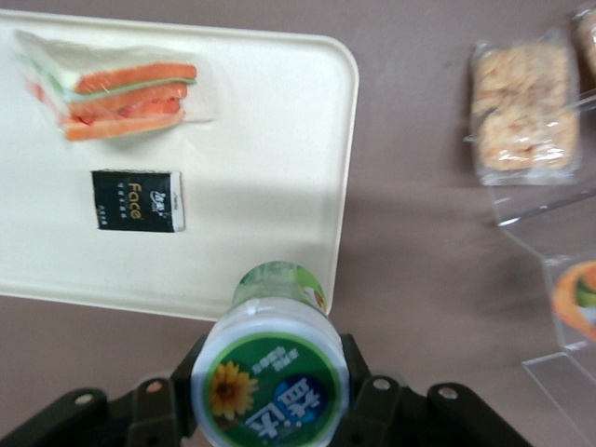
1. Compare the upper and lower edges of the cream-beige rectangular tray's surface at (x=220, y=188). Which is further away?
The lower edge.
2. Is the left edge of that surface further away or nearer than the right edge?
Further away.
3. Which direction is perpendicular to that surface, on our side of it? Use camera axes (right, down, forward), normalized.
[-0.08, 0.25, -0.96]
